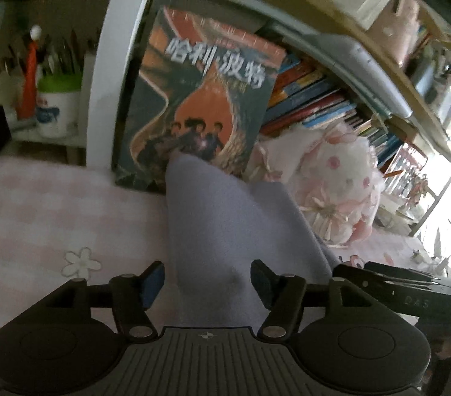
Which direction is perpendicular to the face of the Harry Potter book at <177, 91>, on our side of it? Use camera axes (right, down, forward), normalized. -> x=0.12, y=0.40, z=-0.91
